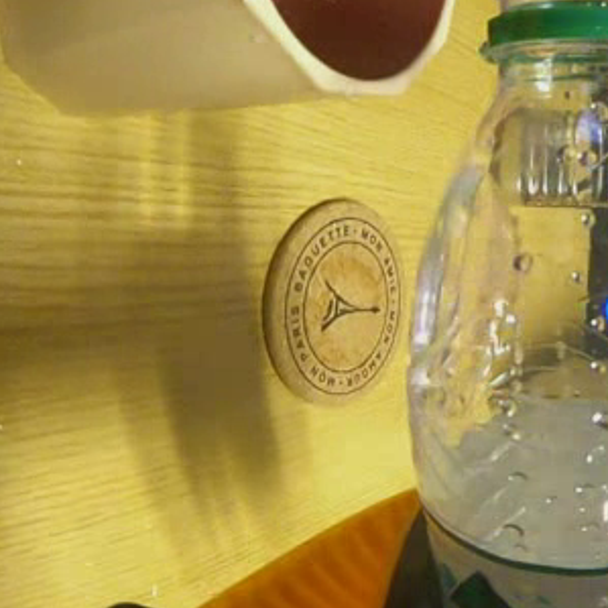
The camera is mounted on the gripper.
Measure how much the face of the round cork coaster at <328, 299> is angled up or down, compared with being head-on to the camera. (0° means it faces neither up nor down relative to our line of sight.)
4 deg down
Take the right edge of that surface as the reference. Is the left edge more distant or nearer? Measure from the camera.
nearer
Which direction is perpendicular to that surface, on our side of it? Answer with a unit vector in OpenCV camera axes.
(0.72, 0.05, -0.70)
